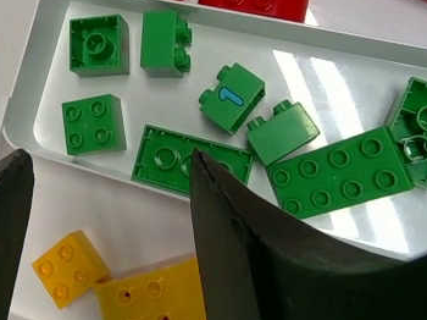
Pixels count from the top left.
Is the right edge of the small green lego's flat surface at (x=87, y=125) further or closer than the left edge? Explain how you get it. Normal (right, down, forward): x=-0.09, y=-0.03, z=-1.00
Result: closer
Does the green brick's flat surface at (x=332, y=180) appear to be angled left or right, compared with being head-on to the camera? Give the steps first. Normal (right, down, forward): x=-0.47, y=0.09, z=-0.88
Result: left
